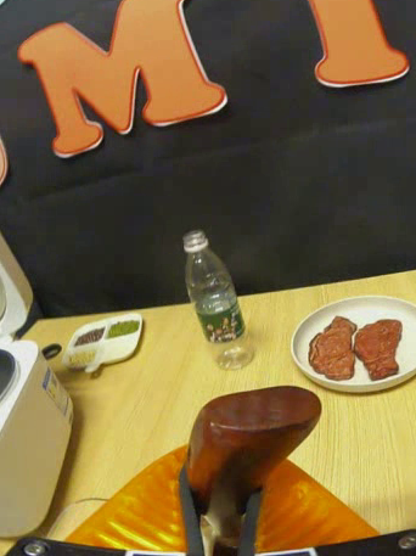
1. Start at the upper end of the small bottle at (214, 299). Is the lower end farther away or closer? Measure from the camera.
farther away
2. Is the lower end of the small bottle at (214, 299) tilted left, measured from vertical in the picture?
no
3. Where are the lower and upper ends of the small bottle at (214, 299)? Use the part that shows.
(236, 368) and (193, 231)
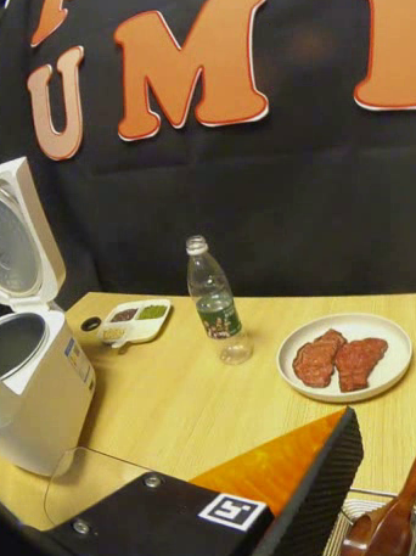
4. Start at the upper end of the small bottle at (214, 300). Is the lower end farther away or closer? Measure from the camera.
farther away
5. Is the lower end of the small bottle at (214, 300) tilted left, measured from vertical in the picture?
no
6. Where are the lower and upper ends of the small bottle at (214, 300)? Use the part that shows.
(240, 363) and (194, 235)
